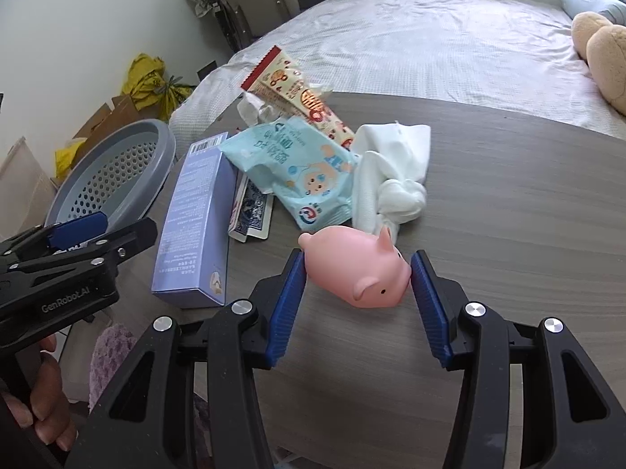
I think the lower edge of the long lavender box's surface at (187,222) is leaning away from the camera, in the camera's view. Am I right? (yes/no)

No.

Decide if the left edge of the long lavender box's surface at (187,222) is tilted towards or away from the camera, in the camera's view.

Away.

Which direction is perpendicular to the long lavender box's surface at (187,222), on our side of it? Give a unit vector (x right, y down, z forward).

(-0.27, -0.50, -0.82)

